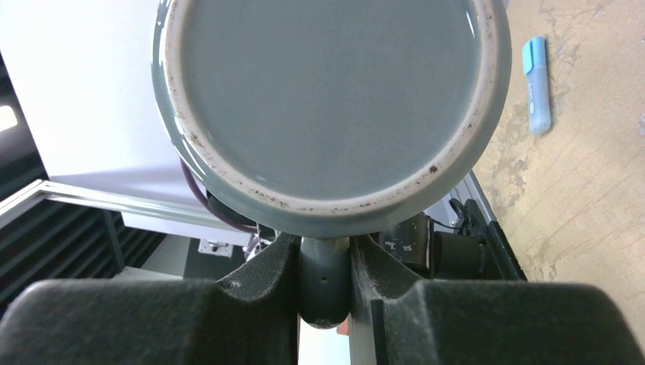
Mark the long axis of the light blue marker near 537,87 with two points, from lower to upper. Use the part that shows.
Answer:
542,133 and 531,38
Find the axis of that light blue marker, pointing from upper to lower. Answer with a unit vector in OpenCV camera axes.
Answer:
(-0.11, 0.95, -0.31)
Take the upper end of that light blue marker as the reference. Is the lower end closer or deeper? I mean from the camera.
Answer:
closer
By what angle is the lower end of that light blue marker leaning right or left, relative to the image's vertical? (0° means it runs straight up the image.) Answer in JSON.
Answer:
{"direction": "right", "degrees": 6}
